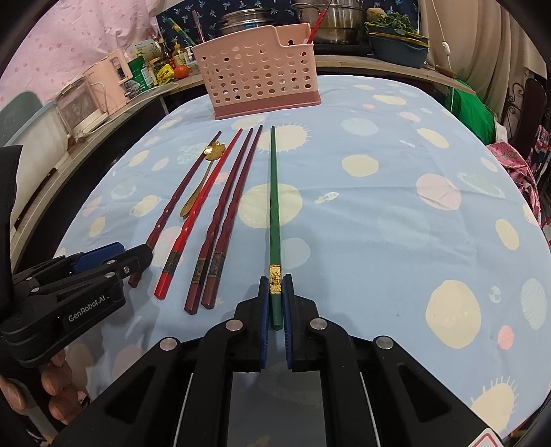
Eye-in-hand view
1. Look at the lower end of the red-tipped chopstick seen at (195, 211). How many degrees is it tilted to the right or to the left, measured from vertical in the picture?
26 degrees to the left
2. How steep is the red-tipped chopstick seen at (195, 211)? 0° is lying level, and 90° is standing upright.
0 degrees
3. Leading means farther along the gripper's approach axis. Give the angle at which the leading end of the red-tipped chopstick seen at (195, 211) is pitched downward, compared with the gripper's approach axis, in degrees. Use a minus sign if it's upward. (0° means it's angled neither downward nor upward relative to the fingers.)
-39
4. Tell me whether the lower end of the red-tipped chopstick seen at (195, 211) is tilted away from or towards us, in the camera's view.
Towards us
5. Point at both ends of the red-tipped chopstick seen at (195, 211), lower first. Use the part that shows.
(158, 298) and (241, 128)
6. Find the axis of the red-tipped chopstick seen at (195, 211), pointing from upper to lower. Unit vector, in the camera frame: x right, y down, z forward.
x=-0.16, y=0.78, z=-0.61
